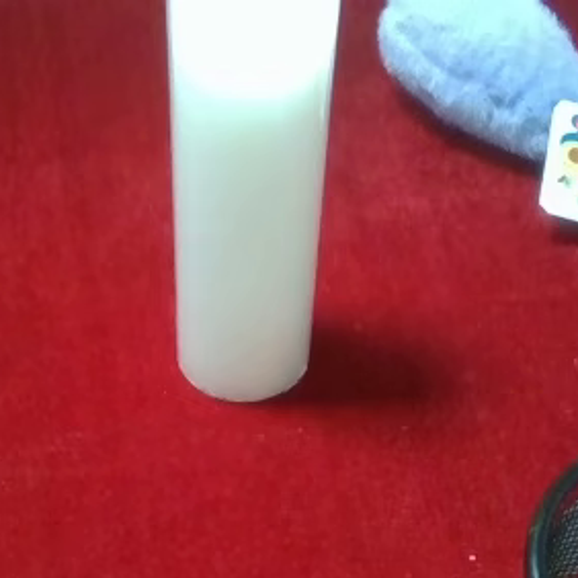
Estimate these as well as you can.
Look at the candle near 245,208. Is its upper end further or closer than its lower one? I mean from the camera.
closer
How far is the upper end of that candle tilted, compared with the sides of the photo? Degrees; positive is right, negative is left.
1
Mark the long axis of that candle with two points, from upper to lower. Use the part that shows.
248,0 and 243,400
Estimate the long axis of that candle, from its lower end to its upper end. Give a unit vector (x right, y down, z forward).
x=0.03, y=-0.69, z=-0.72
